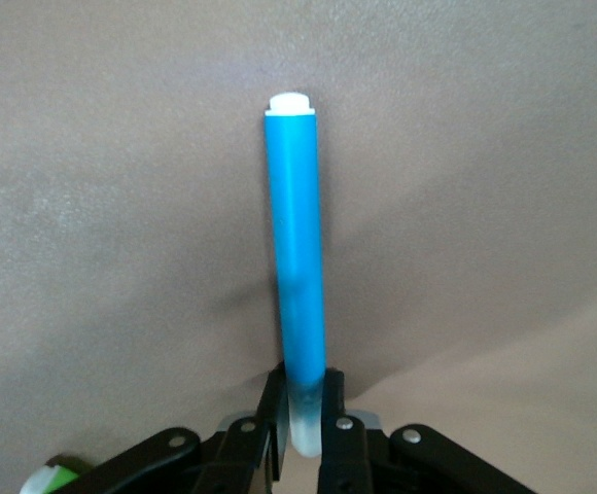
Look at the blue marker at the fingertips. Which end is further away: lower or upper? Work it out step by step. Ends: upper (289,93); lower (309,456)
Axis, lower to upper (right, down, forward): (-0.05, -0.94, -0.34)
Result: Lower
